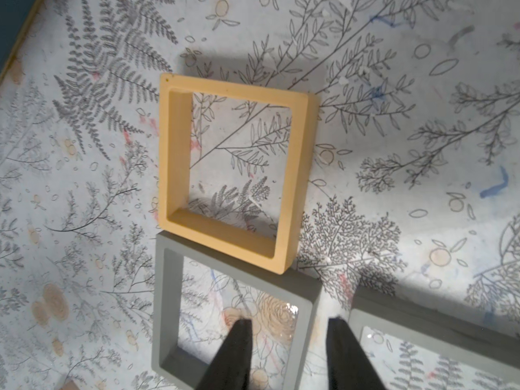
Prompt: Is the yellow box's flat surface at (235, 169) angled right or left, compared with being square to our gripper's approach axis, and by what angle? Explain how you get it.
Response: Normal (right, down, forward): (-0.46, 0.25, -0.85)
Fingers: (0.10, -0.50, 0.86)
Result: Left by 22°

